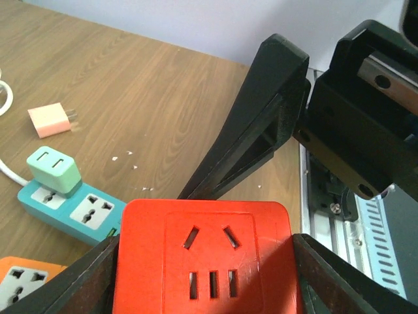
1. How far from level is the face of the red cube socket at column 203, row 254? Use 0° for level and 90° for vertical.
12°.
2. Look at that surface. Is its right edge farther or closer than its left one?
Farther.
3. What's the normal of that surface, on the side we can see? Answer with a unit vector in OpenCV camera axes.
x=0.18, y=-0.45, z=-0.87
